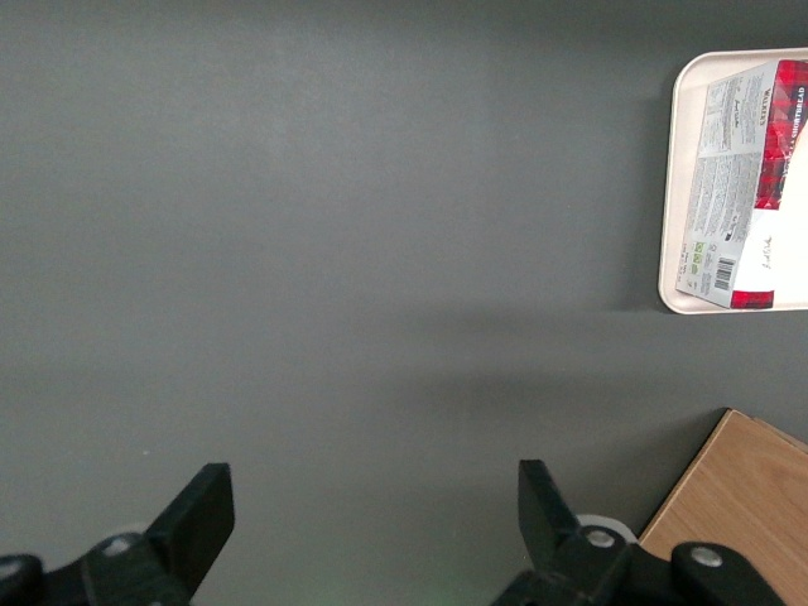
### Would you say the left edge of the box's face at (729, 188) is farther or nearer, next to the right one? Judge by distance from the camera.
Farther.

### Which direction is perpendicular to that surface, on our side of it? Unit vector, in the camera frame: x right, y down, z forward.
[-1.00, -0.04, 0.01]

